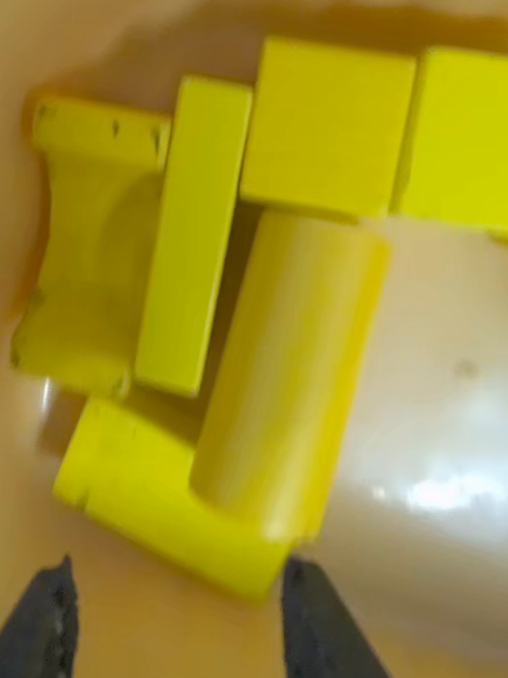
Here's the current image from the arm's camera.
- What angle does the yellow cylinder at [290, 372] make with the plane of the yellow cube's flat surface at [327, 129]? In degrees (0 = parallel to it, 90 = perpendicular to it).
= 5°
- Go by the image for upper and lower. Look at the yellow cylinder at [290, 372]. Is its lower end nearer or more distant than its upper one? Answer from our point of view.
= more distant
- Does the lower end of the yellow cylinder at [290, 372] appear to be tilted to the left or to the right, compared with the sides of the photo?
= left
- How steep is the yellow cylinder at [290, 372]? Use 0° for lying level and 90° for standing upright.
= 6°
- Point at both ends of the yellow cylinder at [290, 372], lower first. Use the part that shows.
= [252, 532] and [327, 219]
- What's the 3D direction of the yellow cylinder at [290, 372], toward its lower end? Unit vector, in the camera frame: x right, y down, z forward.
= (-0.24, 0.95, 0.18)
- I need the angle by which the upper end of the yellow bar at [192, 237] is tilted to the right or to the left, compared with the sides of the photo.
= right by 10°
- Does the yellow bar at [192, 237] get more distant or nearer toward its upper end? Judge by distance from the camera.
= nearer
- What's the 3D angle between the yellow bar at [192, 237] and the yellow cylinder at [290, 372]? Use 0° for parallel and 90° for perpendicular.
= 7°
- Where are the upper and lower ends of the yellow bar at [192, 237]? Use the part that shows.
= [220, 80] and [164, 391]
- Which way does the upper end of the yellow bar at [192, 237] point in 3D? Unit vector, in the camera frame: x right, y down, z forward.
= (0.21, -0.93, -0.31)
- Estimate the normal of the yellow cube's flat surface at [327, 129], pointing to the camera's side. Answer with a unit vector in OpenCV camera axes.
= (-0.03, 0.27, -0.96)
